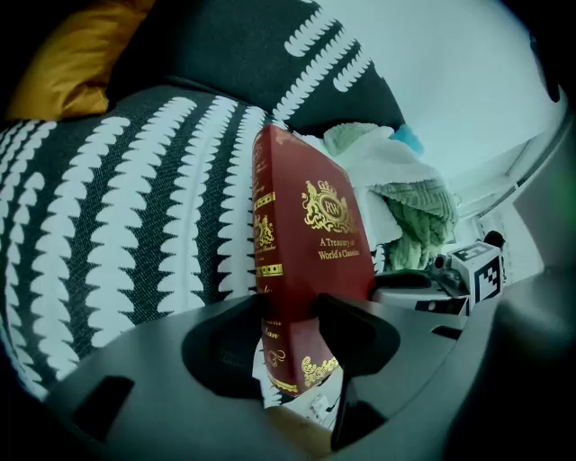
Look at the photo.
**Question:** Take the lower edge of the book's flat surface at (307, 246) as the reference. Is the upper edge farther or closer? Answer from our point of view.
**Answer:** farther

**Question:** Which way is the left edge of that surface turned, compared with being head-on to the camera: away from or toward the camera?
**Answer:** toward the camera

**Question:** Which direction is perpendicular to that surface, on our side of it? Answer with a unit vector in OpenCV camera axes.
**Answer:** [0.60, -0.27, -0.75]

